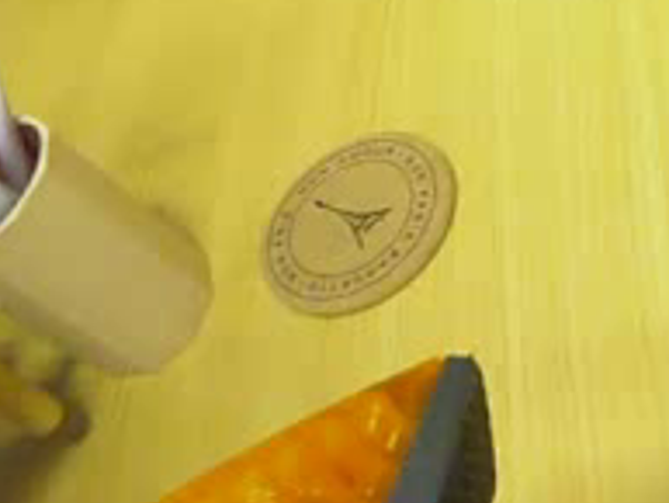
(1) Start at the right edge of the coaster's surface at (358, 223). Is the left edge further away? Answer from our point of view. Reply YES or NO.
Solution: YES
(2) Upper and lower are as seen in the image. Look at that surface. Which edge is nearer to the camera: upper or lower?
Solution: lower
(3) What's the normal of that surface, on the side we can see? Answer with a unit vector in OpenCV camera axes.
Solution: (-0.59, -0.49, -0.64)
